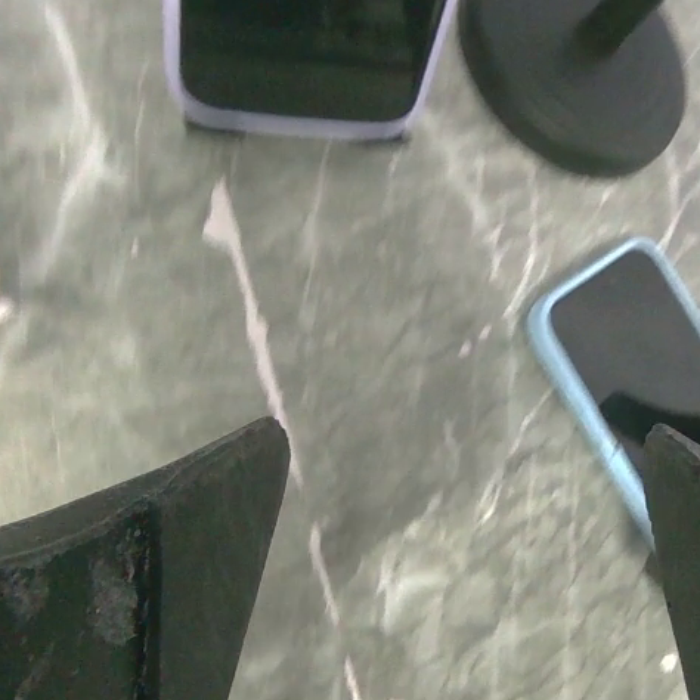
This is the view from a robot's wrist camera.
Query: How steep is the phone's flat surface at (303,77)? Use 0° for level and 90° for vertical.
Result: 65 degrees.
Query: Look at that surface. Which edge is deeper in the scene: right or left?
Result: Right.
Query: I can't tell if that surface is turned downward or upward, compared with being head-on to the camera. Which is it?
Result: Down.
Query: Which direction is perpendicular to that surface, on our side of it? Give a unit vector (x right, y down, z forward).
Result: [0.24, 0.79, -0.56]
